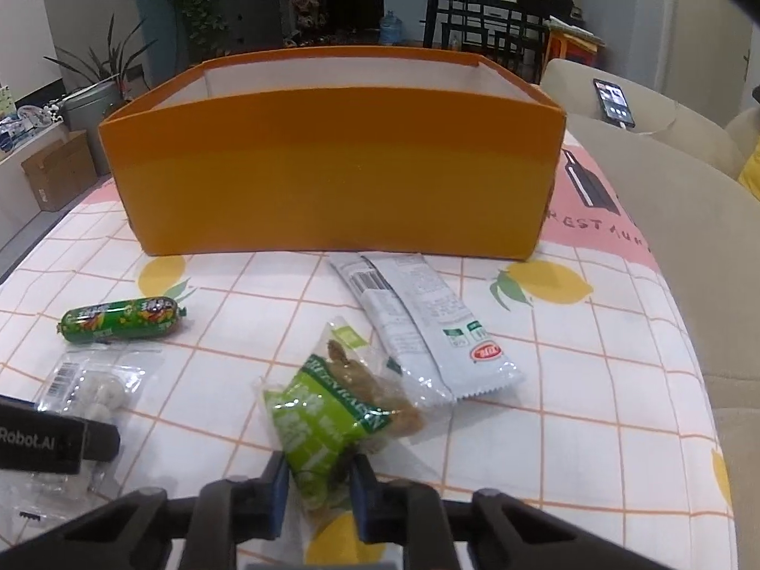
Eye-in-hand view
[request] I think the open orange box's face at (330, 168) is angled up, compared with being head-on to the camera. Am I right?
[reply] no
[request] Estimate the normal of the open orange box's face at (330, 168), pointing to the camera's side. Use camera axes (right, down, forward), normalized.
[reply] x=0.00, y=0.65, z=-0.76
